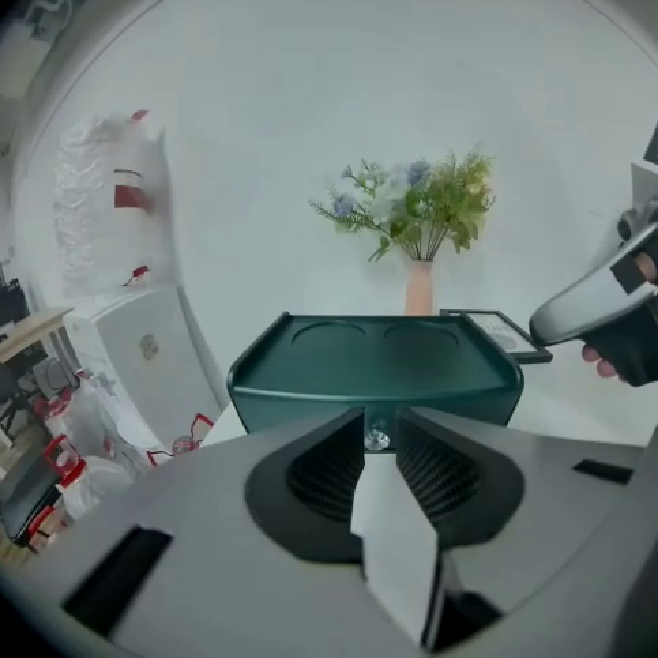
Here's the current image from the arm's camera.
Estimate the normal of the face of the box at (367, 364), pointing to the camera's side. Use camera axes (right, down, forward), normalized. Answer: x=-0.07, y=-0.88, z=-0.46
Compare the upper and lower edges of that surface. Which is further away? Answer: upper
